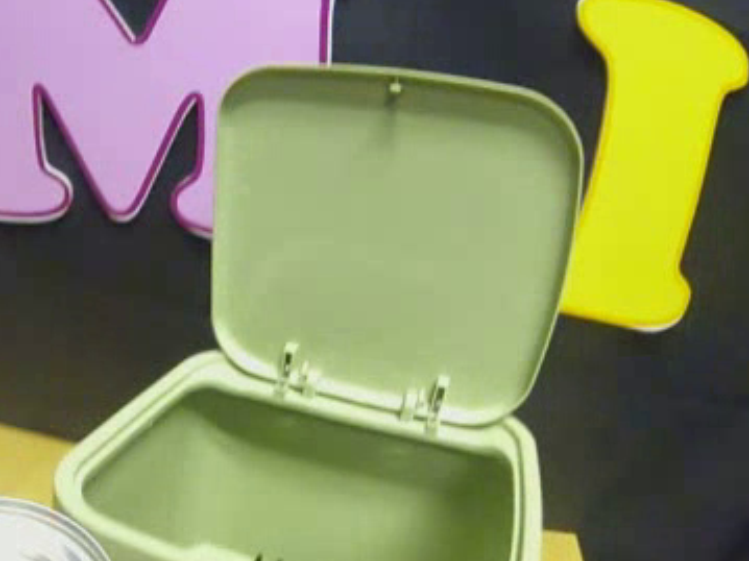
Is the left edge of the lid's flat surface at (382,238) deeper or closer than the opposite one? deeper
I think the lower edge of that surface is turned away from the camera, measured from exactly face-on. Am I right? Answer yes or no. yes
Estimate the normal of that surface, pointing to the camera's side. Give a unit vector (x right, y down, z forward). x=-0.19, y=0.30, z=-0.93
